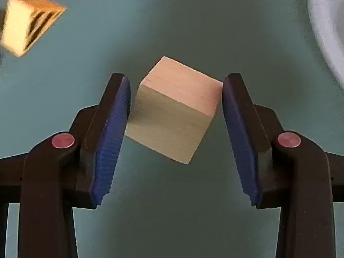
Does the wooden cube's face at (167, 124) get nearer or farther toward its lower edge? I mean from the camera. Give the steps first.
Normal (right, down, forward): (-0.35, 0.61, -0.71)
Result: farther

